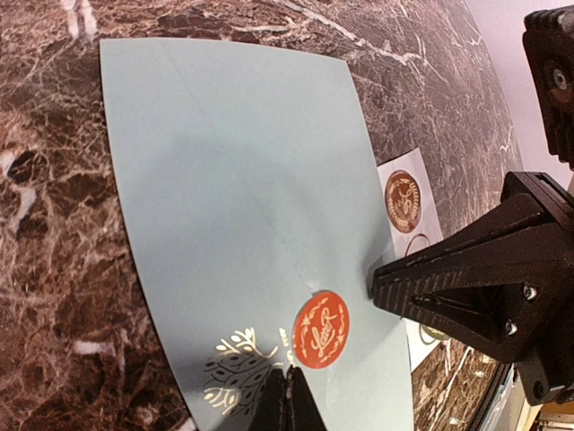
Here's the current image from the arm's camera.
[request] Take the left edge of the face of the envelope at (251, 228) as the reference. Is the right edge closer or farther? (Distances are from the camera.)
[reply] Farther
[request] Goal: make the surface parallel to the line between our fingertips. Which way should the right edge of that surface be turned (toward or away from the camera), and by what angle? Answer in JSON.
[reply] {"turn": "toward", "degrees": 37}
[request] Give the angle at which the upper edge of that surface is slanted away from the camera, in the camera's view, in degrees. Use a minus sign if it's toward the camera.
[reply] 5
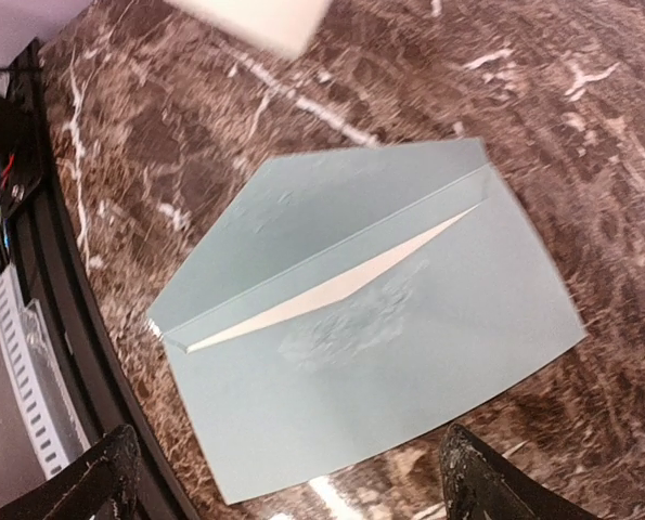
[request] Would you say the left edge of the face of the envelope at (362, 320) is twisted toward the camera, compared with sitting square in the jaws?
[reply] No
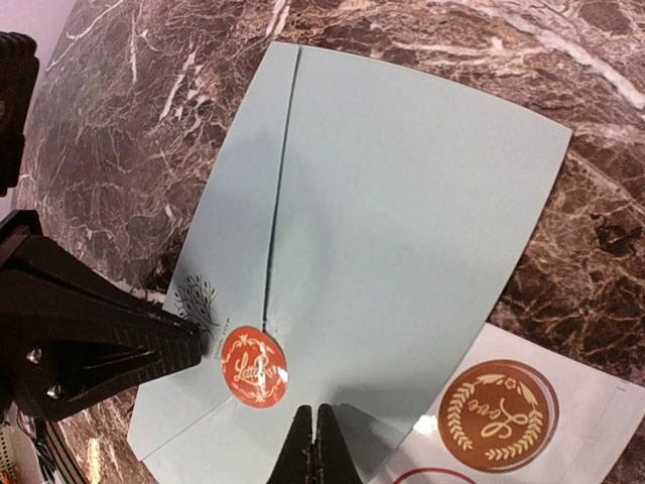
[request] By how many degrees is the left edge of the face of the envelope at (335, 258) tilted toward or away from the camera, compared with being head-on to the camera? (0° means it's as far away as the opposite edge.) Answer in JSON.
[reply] {"direction": "away", "degrees": 26}
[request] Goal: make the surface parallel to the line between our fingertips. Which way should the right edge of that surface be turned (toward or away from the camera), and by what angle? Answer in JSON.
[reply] {"turn": "away", "degrees": 29}
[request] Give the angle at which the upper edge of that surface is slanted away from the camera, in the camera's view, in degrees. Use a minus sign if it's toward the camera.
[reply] 2
